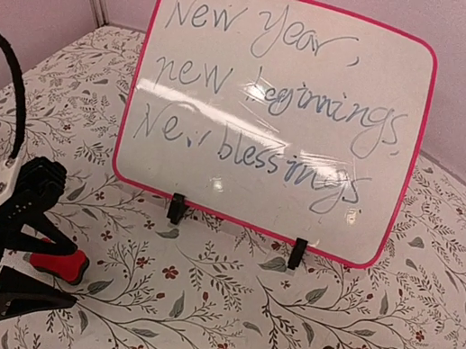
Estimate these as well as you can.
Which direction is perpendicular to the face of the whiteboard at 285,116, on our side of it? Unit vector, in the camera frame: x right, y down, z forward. [-0.18, 0.06, -0.98]
